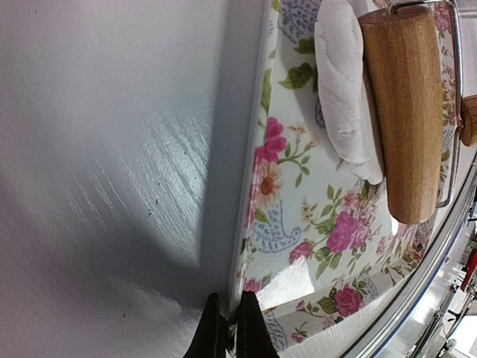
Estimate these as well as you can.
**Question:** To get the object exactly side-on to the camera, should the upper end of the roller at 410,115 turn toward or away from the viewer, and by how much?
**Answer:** Turn it away from the viewer by 29 degrees.

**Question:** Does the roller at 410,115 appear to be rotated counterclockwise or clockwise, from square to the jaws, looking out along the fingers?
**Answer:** CCW.

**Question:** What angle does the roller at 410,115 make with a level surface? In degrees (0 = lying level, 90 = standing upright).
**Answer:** 2 degrees.

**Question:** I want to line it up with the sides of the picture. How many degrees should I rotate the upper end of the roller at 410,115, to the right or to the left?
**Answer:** Turn it right by 6 degrees.

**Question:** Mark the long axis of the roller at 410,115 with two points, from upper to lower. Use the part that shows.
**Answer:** 390,8 and 411,224

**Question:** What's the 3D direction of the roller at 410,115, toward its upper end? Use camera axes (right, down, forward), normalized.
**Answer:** [-0.38, -0.79, -0.48]

